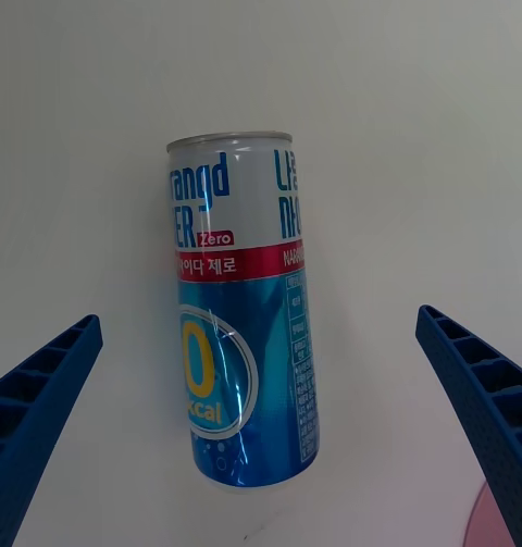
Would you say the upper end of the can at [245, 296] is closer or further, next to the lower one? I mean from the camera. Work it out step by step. Ends: upper [238, 132]; lower [253, 487]
Axis, lower to upper (right, down, forward): [-0.04, -0.99, -0.15]
Result: Closer
